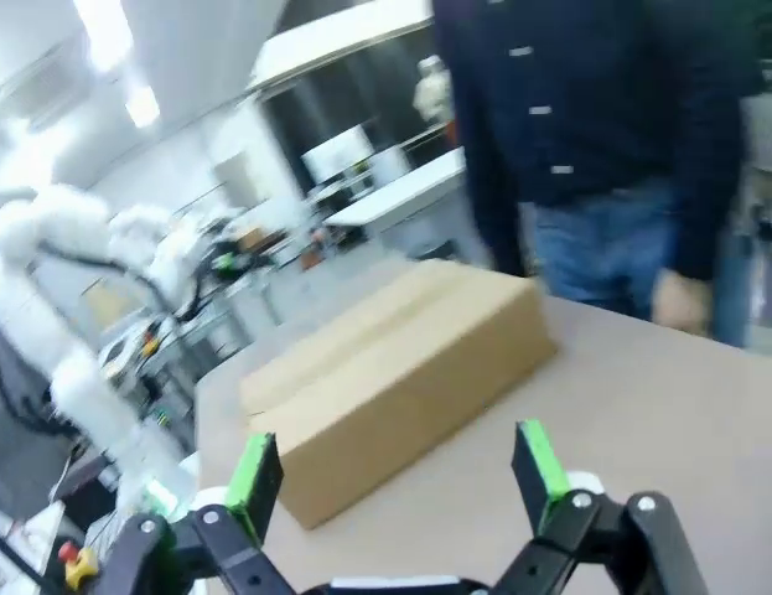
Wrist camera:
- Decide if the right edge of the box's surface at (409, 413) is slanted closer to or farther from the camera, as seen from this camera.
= Farther
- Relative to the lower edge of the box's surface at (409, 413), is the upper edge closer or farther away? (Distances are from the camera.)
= Closer
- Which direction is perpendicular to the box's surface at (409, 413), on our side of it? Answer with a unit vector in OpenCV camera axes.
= (0.40, 0.19, -0.89)
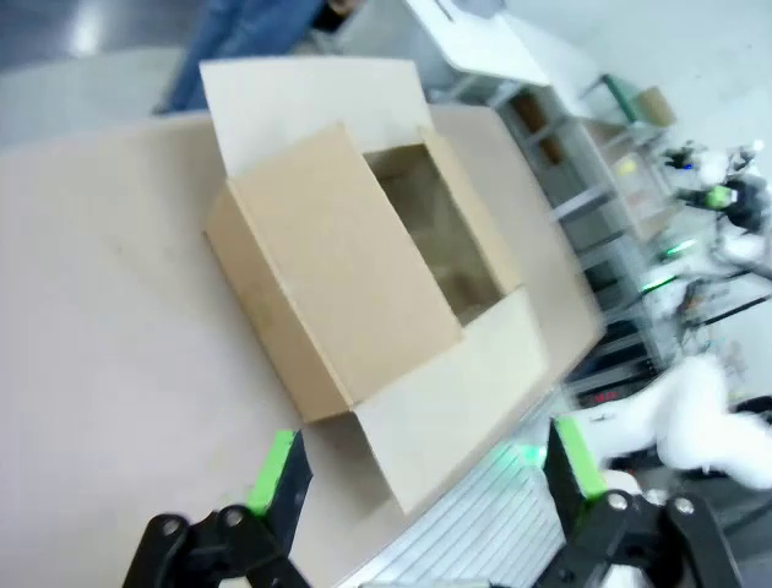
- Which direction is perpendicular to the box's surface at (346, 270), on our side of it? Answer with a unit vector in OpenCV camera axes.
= (0.08, -0.07, -0.99)
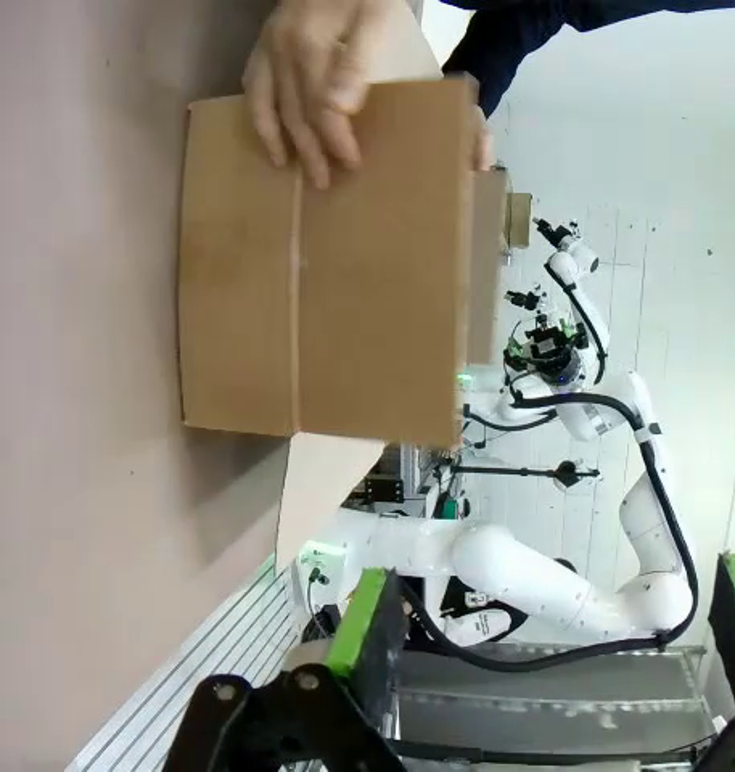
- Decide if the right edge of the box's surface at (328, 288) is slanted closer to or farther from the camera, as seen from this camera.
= Closer
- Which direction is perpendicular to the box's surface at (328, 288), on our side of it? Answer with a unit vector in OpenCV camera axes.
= (-0.31, 0.23, -0.92)
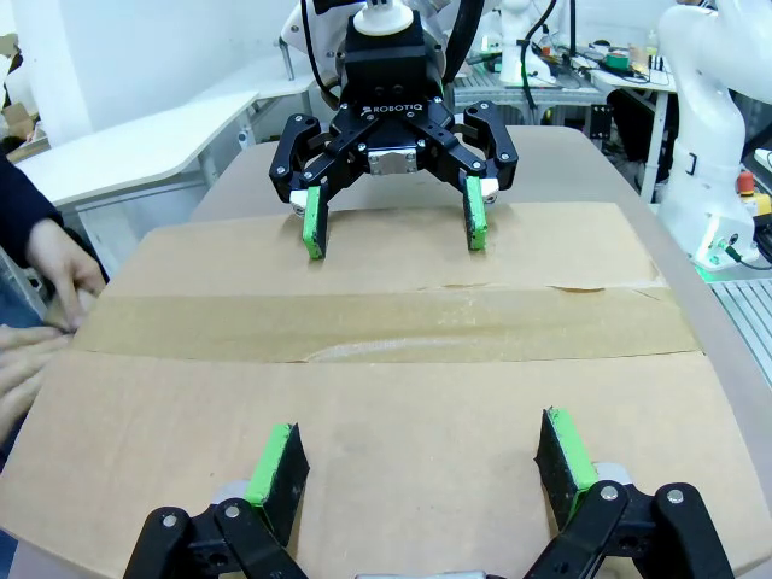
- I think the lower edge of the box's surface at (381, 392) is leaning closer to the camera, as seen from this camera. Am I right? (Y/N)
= Y
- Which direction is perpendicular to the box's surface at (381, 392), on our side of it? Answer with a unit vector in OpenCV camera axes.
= (-0.09, -0.80, -0.60)
